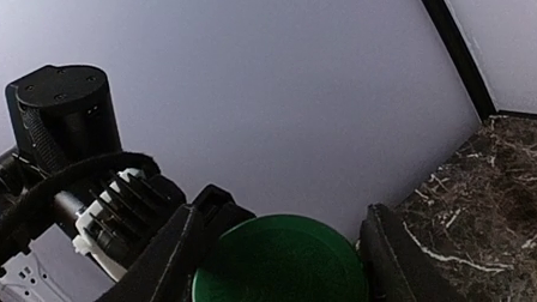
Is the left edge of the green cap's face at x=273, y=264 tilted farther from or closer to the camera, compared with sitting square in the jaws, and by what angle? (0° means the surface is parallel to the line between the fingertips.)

farther from the camera by 4°

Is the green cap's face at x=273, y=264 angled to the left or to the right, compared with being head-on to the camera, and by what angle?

to the left by 6°

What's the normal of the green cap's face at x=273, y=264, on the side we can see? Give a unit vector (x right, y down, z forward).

[-0.12, -0.31, -0.94]

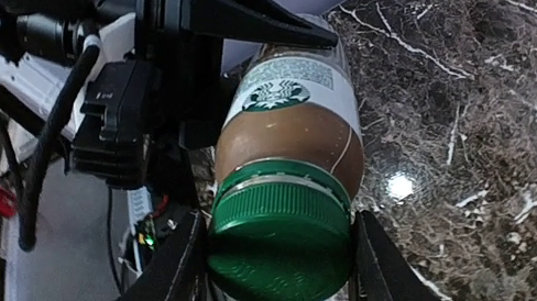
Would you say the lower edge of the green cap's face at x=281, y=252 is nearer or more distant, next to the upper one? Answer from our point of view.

more distant

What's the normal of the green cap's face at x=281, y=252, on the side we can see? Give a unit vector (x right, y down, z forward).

[-0.05, 0.40, -0.92]

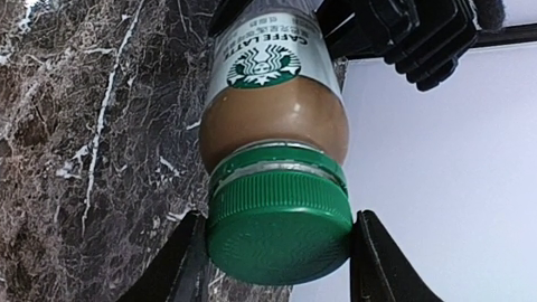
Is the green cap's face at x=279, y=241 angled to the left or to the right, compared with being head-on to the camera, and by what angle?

0°

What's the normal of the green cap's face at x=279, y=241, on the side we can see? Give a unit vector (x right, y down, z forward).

[-0.03, 0.58, -0.81]

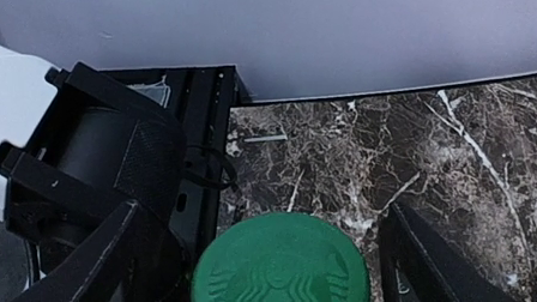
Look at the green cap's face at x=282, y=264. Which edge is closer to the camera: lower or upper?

the lower edge

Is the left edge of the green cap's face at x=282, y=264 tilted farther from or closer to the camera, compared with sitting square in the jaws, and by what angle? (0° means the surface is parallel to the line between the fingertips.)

farther from the camera by 3°

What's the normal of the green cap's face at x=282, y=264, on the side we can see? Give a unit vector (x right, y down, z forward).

[-0.05, -0.54, -0.84]

